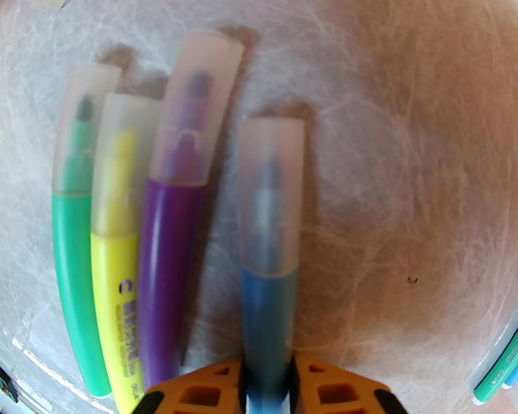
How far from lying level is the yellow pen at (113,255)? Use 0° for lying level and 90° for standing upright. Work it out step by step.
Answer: Ends: lower (134,413); upper (132,95)
Axis, upper to lower (right, down, forward): x=-0.21, y=0.95, z=0.21
Up: x=-0.02, y=0.25, z=-0.97
Result: 2 degrees
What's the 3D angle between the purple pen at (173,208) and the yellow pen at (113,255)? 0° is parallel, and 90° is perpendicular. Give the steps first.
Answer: Ends: upper (219,32); lower (158,390)
Axis, lower to upper (right, down, forward): x=0.24, y=-0.96, z=-0.17
Other ends: upper (132,95); lower (134,413)
Other axis, lower to upper: x=0.21, y=-0.95, z=-0.21
Result: 3 degrees
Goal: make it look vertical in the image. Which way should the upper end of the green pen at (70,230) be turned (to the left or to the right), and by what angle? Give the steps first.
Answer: Ends: upper (94,63); lower (100,397)
Result: turn it 1 degree right
